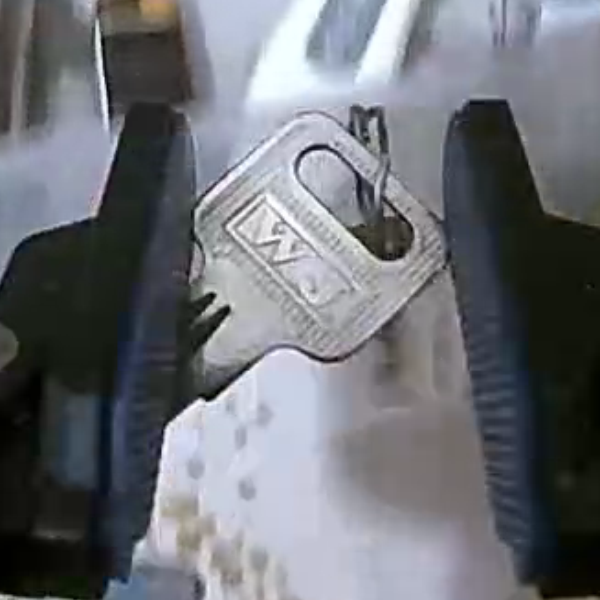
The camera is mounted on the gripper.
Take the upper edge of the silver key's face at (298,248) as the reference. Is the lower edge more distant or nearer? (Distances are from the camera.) Nearer
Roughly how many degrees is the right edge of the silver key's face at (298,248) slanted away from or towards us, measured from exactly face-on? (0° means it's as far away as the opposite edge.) 3 degrees towards us
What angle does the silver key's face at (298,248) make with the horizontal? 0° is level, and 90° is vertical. 18 degrees
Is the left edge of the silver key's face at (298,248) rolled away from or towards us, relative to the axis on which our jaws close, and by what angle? 2 degrees away from us
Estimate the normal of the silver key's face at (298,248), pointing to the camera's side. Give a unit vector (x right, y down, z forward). (-0.05, -0.24, -0.97)
